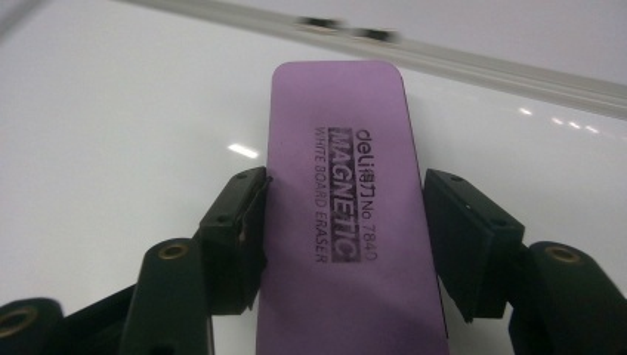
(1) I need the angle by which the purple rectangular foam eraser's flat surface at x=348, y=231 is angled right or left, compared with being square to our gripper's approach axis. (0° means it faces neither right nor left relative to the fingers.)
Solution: left by 4°
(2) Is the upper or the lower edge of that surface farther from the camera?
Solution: upper
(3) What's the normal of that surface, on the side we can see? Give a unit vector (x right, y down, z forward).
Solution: [-0.04, -0.43, -0.90]
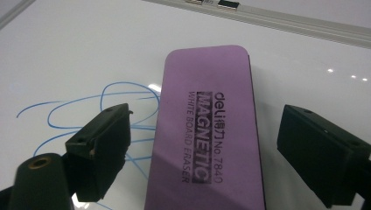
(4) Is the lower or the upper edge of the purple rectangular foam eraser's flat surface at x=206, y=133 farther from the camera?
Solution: upper
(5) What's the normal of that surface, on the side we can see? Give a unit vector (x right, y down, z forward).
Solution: [-0.18, -0.45, -0.88]
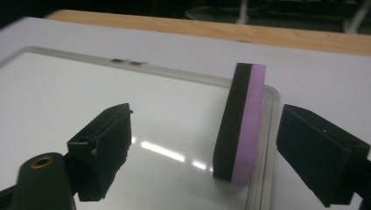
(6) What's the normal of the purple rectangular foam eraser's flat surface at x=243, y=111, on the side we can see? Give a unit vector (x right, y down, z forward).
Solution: [-0.10, -0.65, -0.75]
